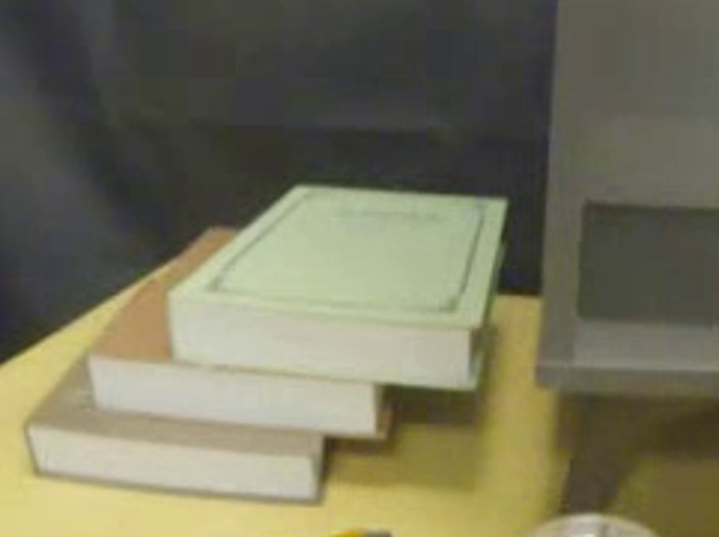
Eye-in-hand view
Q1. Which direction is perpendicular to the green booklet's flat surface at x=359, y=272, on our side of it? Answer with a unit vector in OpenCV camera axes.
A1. [0.00, -0.92, -0.39]

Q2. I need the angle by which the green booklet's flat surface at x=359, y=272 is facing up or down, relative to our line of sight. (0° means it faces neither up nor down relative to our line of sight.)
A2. Up by 67 degrees

